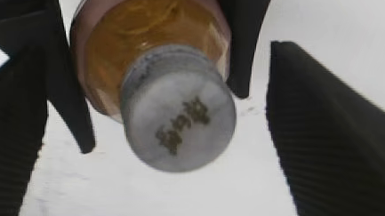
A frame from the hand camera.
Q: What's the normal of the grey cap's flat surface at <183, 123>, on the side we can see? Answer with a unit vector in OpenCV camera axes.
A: x=0.22, y=0.39, z=-0.89
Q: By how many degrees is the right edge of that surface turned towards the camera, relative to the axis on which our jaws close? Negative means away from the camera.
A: -8
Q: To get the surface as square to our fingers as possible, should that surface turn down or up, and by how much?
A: turn it down by 16°
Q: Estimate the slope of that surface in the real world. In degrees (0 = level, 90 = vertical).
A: 3°
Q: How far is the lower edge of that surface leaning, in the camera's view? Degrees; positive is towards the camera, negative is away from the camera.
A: -26
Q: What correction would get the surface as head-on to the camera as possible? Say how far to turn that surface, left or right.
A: turn it left by 13°
